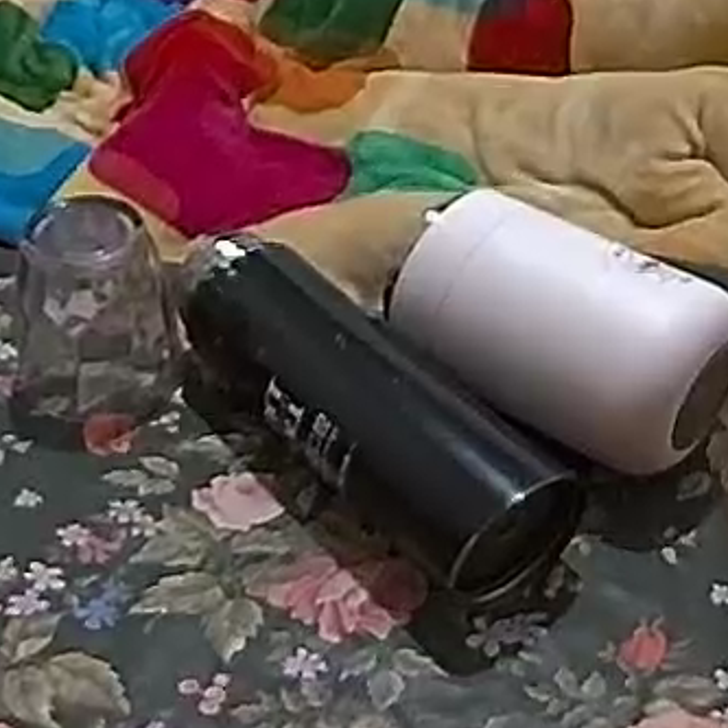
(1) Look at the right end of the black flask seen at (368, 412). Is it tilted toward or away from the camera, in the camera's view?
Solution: Toward
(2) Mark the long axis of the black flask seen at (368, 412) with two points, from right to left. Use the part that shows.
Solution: (549, 562) and (190, 255)
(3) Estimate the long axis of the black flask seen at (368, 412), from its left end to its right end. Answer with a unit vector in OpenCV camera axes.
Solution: x=0.61, y=0.53, z=-0.59
